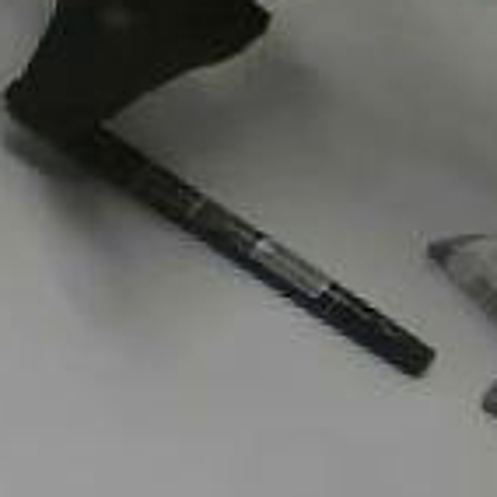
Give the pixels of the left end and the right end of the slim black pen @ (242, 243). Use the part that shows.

(68, 127) and (429, 367)

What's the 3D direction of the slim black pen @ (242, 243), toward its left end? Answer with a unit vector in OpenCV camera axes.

(-0.78, -0.59, 0.20)

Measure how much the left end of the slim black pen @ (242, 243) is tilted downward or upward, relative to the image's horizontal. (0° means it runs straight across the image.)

upward by 34 deg

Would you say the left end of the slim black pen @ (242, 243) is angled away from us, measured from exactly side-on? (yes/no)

yes

